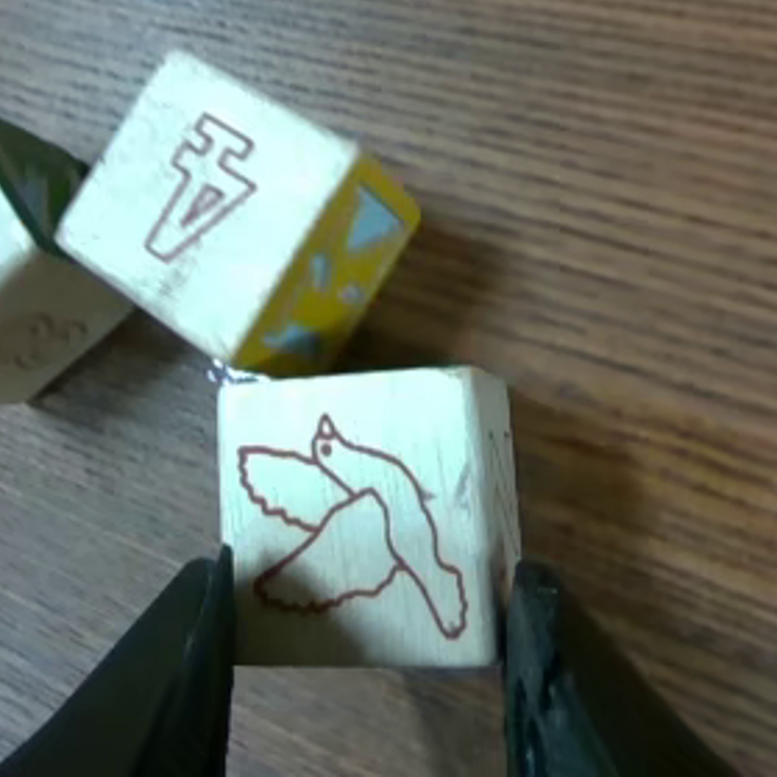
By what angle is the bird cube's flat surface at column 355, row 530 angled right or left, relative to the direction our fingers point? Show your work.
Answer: Normal (right, down, forward): x=-0.27, y=-0.05, z=-0.96
Fingers: x=-0.01, y=-0.53, z=0.85
Result: 19 deg left
